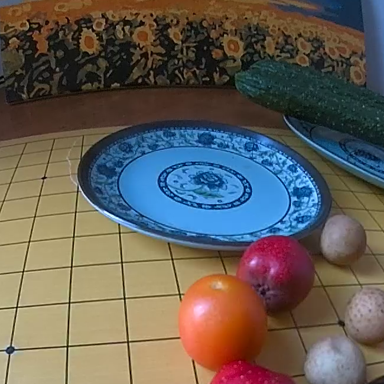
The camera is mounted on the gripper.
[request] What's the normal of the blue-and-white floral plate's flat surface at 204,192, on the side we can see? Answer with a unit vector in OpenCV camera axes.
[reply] [0.08, -0.84, -0.53]
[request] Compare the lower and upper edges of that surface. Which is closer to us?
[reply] lower
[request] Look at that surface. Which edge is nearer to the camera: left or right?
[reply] left
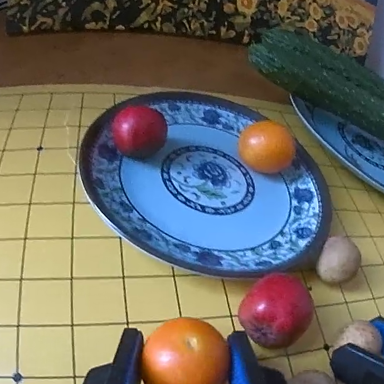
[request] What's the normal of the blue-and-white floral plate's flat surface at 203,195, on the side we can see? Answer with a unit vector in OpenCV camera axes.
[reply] [0.23, -0.68, -0.69]
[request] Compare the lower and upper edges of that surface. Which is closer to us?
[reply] lower
